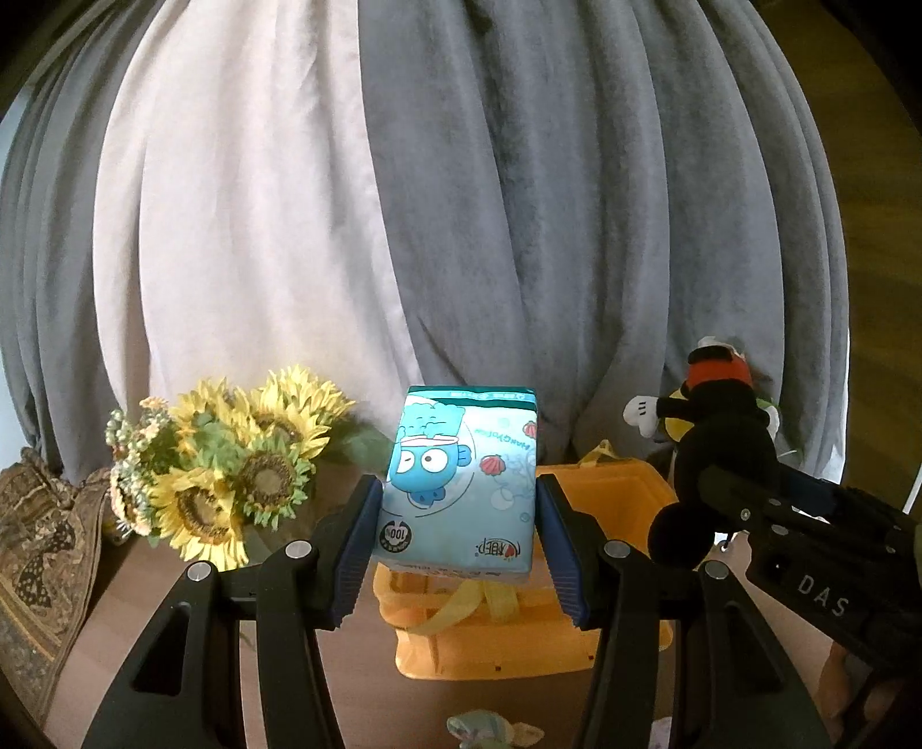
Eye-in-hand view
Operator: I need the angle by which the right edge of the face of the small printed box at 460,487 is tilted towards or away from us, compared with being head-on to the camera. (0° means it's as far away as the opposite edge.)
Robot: towards us by 4 degrees
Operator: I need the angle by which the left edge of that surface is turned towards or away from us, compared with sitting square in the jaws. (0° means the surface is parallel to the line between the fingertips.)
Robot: away from us by 5 degrees
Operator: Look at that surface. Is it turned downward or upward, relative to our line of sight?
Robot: upward
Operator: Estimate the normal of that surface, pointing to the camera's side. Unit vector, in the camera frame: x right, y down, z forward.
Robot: x=-0.06, y=-0.63, z=-0.77
